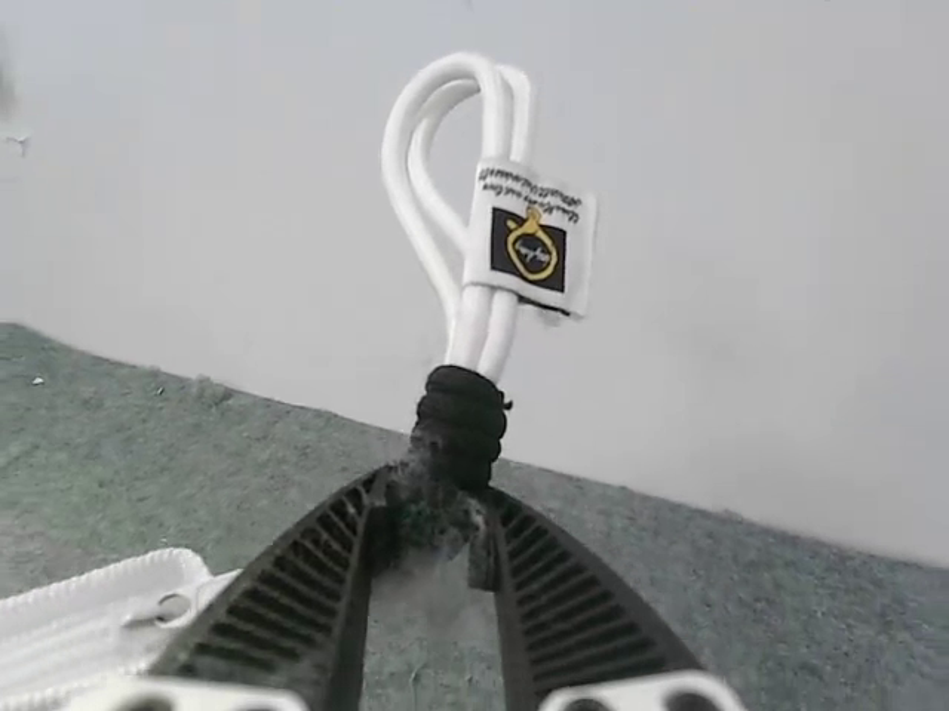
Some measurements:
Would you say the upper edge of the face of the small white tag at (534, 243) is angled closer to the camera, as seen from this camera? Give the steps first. Normal (right, down, forward): x=0.30, y=-0.08, z=-0.95
Result: No.
